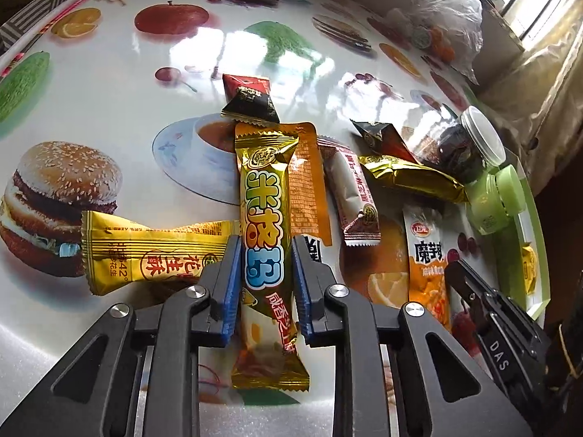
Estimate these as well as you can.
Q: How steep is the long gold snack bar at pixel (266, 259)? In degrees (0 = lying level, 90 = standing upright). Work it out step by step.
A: Ends: lower (268, 392); upper (264, 123)
Axis, upper to lower (right, down, forward): [0.05, 0.95, -0.29]
Up: [0.35, -0.32, -0.88]
Result: 2 degrees
